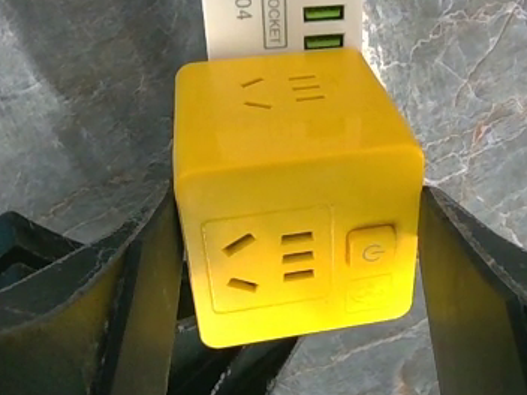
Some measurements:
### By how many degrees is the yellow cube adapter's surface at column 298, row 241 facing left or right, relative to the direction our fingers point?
11° right.

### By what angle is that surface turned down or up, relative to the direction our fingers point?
28° up.

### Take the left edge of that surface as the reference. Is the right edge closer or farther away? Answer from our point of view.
Farther away.

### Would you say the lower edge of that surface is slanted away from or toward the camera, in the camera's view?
Away from the camera.

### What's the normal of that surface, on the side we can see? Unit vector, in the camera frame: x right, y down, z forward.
x=0.10, y=0.48, z=-0.87

